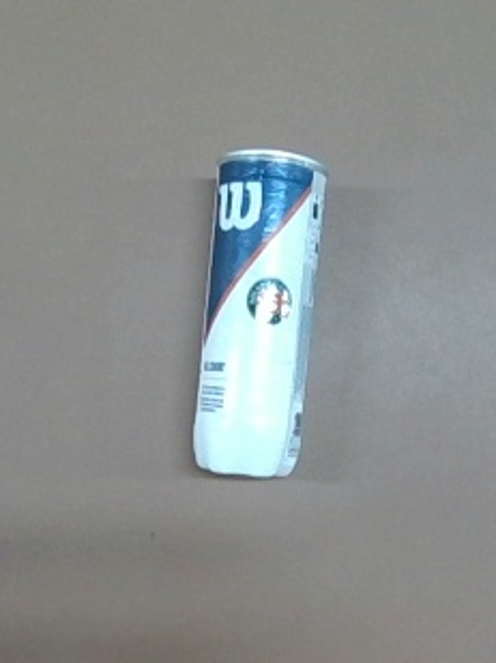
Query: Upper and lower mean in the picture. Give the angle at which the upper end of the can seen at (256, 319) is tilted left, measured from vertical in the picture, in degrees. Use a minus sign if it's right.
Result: -4
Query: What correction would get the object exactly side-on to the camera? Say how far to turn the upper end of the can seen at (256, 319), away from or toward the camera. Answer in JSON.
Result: {"turn": "toward", "degrees": 3}
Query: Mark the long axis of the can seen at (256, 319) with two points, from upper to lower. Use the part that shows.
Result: (269, 149) and (245, 476)
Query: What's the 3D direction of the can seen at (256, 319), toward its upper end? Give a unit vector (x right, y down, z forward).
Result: (0.08, -1.00, 0.04)
